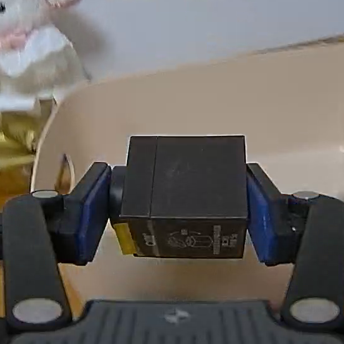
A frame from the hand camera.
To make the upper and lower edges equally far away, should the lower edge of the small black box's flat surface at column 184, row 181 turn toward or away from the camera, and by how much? Turn it away from the camera by 39 degrees.
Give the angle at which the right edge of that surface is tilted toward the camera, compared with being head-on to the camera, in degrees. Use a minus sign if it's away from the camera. 5
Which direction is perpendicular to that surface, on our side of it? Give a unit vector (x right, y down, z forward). (-0.08, -0.64, -0.76)
